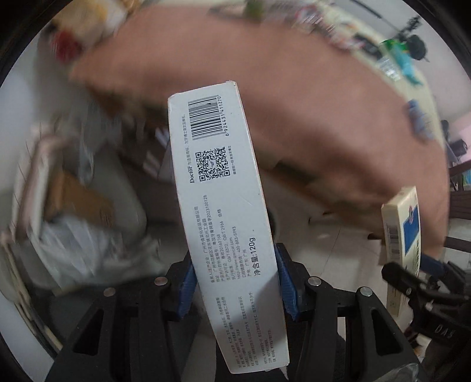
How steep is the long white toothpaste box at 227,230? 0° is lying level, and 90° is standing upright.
3 deg

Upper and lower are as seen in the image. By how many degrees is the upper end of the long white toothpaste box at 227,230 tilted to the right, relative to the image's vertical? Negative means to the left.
-11

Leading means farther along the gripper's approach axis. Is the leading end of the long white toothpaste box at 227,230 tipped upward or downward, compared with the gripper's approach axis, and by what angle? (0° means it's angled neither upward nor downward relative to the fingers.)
up by 71 deg

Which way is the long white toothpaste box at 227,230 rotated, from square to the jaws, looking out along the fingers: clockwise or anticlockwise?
anticlockwise

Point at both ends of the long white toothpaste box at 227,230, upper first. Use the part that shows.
202,85 and 259,372

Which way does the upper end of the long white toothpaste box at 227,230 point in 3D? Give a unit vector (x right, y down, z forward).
x=-0.19, y=-0.98, z=0.11

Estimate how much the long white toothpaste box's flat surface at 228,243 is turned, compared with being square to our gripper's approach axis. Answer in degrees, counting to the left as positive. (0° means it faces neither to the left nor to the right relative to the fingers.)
-1

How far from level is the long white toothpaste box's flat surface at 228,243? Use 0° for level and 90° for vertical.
3 deg

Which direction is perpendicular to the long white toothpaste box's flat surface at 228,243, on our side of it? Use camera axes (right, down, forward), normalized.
x=0.02, y=-0.12, z=-0.99

